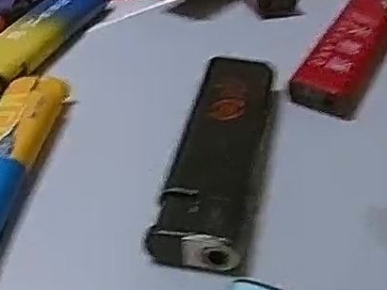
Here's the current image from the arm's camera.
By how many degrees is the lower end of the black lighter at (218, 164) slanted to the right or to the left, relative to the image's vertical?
Left by 14 deg.
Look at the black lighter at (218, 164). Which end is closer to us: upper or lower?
Lower.
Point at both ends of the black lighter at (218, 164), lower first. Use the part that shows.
(192, 272) and (244, 57)
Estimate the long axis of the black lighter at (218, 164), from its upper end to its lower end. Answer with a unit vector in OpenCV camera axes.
(-0.19, 0.65, -0.73)
